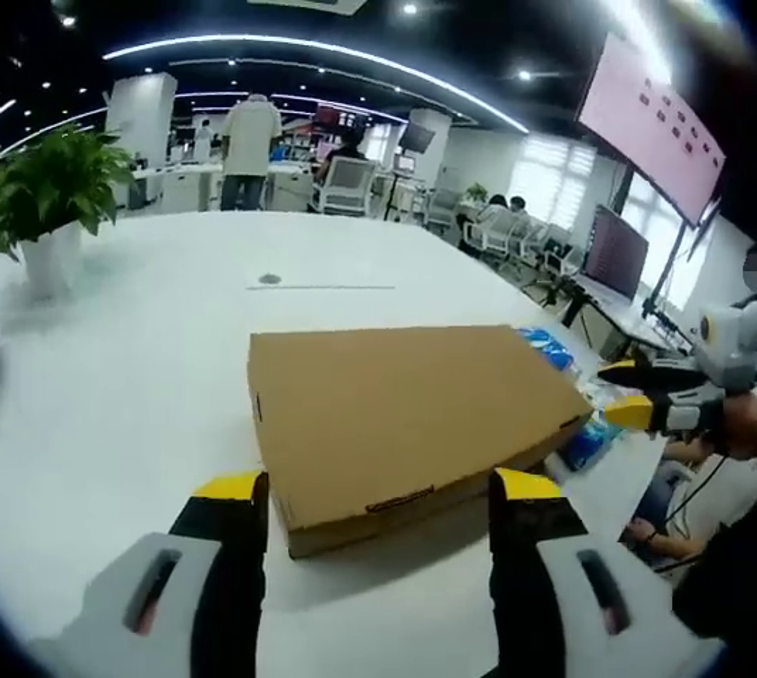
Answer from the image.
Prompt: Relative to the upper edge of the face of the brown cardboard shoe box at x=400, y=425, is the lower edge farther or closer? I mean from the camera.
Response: Closer.

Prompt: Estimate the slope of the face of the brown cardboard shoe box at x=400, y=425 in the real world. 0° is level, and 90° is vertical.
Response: 1 deg.

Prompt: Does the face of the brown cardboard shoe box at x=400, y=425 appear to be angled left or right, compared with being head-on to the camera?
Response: Right.

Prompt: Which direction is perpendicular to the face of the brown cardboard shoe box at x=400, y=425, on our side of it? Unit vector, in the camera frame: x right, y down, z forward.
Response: [0.22, -0.80, -0.56]

